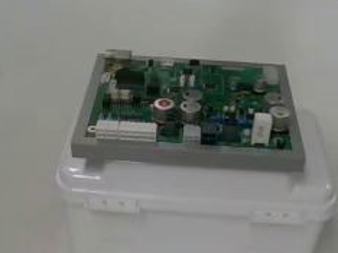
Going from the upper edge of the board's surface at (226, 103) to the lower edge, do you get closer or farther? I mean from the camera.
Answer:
Closer
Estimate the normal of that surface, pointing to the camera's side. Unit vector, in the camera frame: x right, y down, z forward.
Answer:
x=0.01, y=-0.79, z=-0.61
